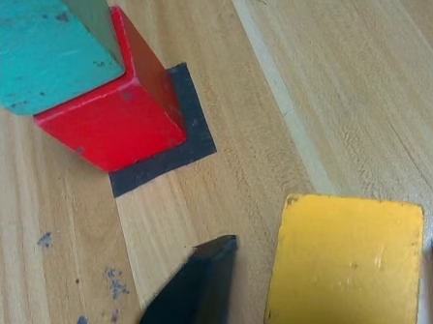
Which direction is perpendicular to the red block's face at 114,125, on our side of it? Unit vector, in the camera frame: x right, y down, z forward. [0.24, 0.78, -0.57]
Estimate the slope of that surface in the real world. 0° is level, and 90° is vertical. 90°
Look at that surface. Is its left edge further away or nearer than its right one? nearer
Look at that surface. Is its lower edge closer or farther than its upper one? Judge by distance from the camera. farther
